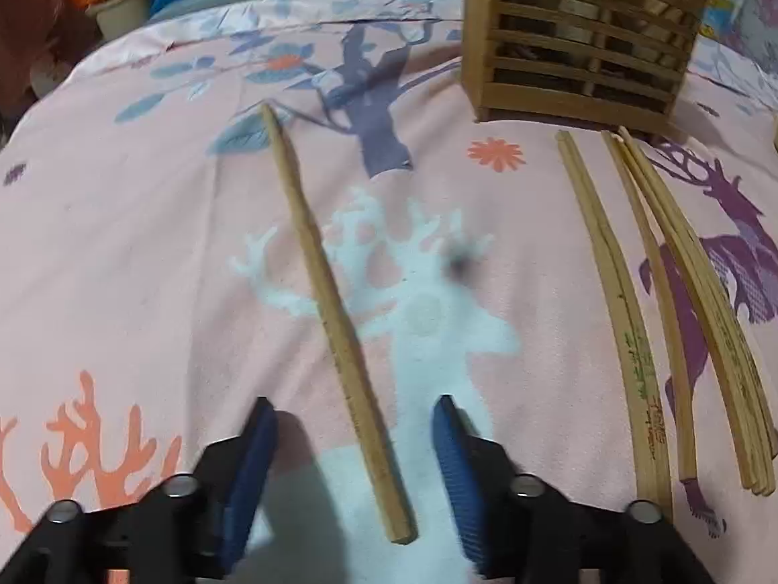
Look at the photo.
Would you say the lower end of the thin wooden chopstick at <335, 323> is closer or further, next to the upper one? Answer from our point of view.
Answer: closer
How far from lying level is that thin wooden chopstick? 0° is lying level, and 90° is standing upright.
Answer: 1°
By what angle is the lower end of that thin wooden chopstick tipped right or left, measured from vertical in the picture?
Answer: right by 18°
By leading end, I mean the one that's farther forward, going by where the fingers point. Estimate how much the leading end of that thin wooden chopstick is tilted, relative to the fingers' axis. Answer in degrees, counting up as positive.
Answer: 42
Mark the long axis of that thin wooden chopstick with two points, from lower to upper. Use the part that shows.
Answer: <407, 542> and <268, 102>
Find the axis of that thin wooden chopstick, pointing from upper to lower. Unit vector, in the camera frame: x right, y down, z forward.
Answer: [0.33, 0.79, -0.52]
